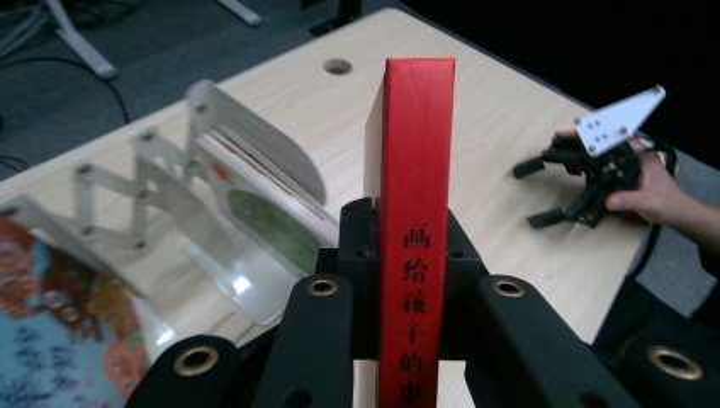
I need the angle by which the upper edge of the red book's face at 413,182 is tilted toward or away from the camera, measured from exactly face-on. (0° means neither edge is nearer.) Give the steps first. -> Normal (right, down, forward): (0.00, 0.18, -0.98)
Result: toward by 7°
